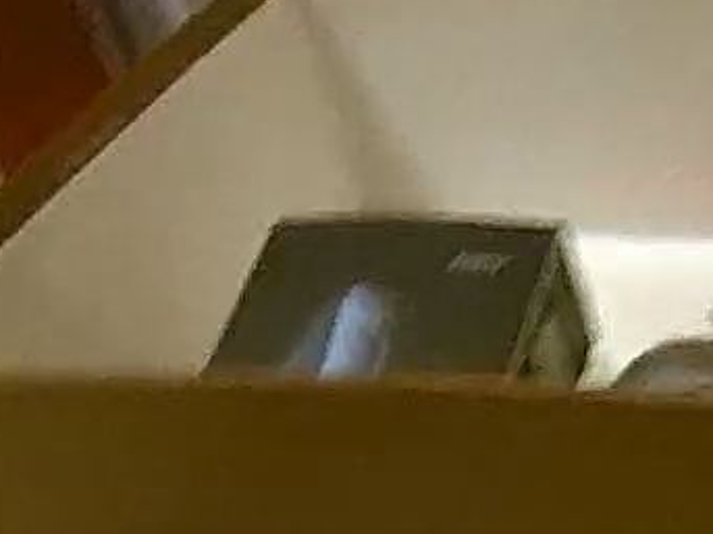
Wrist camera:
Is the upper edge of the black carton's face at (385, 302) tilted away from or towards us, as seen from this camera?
Away
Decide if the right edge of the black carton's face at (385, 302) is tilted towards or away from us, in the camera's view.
Towards
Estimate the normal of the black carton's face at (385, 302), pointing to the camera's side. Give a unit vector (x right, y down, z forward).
[-0.31, -0.69, -0.66]
